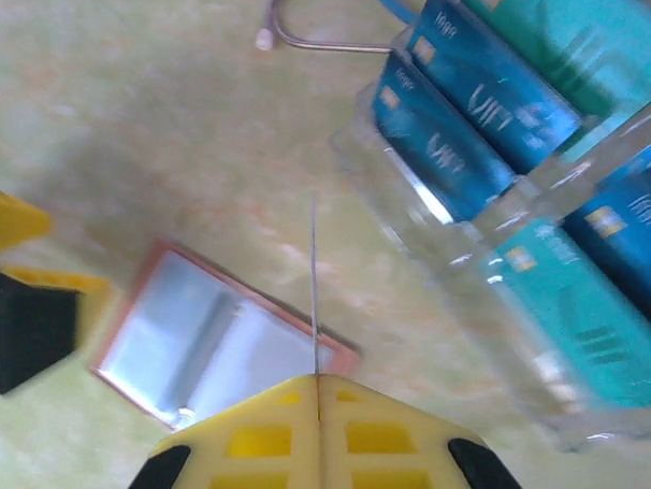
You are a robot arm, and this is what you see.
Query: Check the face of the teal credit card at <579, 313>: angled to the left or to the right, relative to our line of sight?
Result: To the left
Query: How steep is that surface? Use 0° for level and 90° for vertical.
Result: 58 degrees
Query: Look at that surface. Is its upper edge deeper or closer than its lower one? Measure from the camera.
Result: Closer
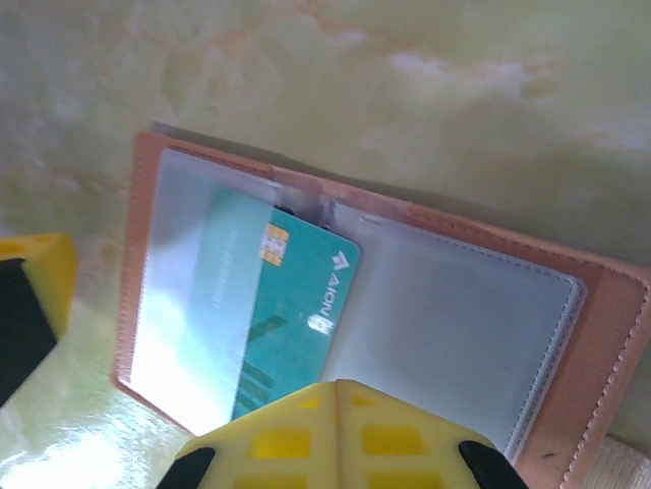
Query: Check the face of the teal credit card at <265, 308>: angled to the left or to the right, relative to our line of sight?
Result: To the left
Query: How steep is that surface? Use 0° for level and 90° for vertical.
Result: 3 degrees
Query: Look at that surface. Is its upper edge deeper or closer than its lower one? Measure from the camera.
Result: Closer
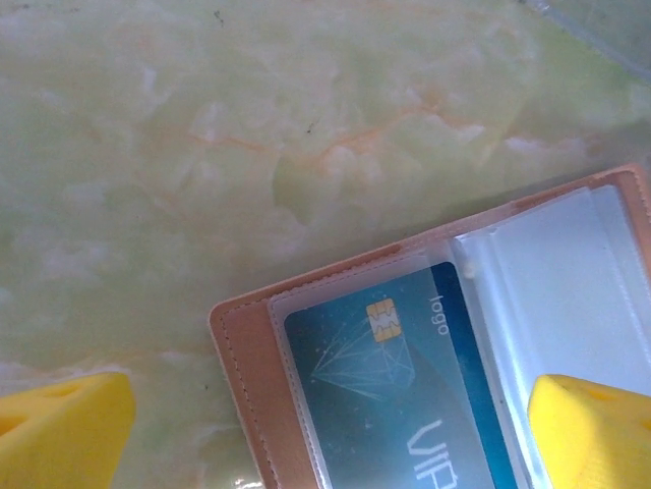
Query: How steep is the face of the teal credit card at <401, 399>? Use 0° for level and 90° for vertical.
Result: 2 degrees
